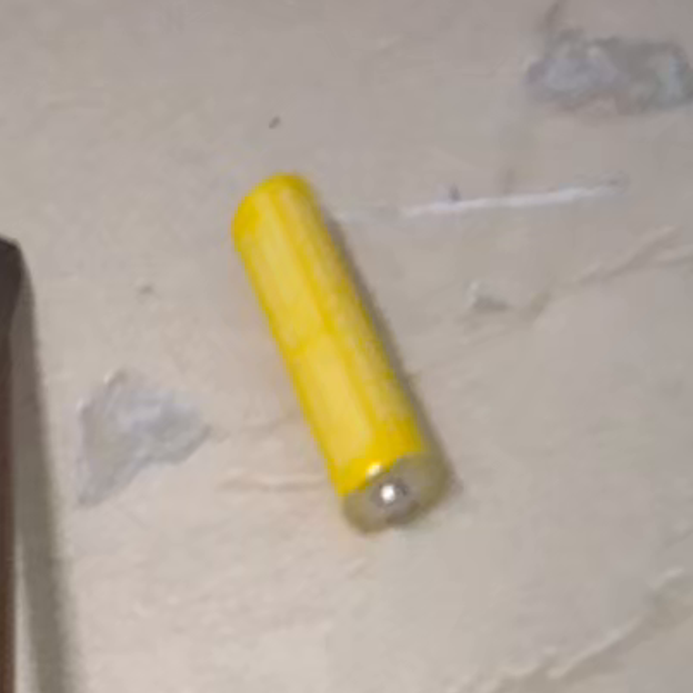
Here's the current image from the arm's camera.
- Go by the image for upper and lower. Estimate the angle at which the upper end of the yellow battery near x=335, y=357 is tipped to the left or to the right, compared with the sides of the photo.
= 22 degrees to the left.
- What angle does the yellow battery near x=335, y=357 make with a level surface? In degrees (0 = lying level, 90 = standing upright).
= 1 degree.
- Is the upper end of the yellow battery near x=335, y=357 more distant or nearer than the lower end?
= More distant.
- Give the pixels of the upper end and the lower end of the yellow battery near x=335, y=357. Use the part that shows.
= x=263, y=183 and x=403, y=522
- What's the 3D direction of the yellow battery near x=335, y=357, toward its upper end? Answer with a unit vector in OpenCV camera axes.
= x=-0.34, y=-0.67, z=0.66
